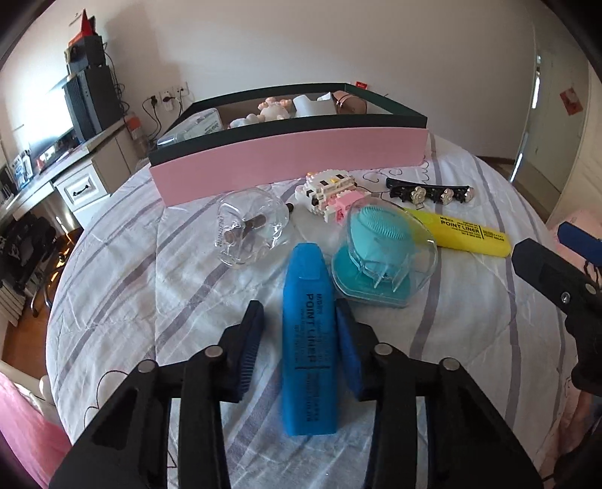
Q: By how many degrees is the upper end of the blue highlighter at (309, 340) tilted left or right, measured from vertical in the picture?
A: 0 deg
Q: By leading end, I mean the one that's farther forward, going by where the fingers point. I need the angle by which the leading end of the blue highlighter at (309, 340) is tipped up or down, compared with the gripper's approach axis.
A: up by 40 deg
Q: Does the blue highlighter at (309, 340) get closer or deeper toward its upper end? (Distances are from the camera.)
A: deeper
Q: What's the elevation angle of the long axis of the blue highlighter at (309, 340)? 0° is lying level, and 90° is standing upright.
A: 8 deg
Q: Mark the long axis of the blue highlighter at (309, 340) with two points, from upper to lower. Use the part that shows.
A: (307, 243) and (308, 435)
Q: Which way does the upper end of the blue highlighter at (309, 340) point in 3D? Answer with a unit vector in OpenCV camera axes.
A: [0.00, -0.82, 0.57]
